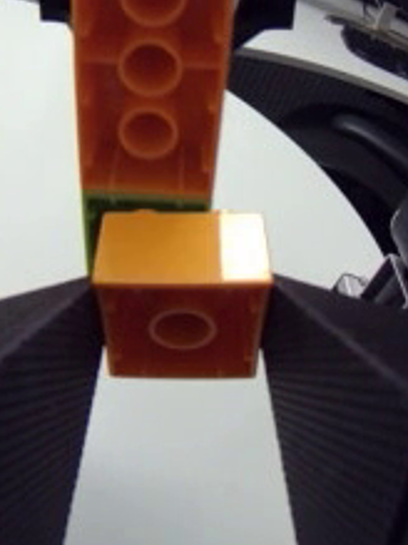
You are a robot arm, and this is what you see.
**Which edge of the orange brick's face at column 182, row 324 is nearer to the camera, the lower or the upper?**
Upper.

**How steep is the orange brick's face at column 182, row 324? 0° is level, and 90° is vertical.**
89 deg.

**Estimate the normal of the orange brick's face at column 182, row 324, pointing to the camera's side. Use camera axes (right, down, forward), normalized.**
x=0.02, y=0.68, z=-0.74

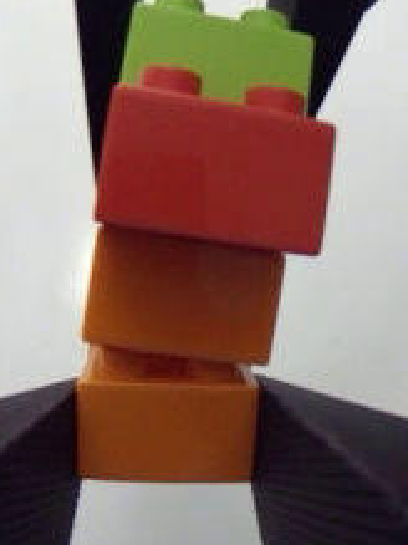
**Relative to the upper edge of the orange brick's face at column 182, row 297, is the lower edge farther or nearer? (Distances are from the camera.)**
Farther.

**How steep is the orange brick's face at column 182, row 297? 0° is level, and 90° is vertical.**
42 deg.

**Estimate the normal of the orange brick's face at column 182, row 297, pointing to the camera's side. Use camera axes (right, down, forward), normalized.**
x=0.11, y=0.17, z=-0.98

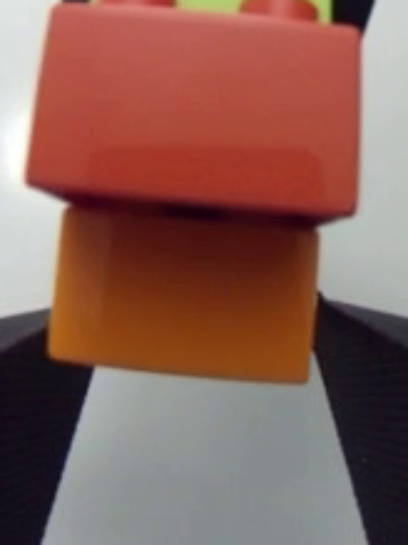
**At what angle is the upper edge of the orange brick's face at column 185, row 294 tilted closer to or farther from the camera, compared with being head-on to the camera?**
7 deg closer.

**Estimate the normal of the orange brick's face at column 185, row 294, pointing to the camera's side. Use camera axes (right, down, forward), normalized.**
x=-0.01, y=0.09, z=-1.00

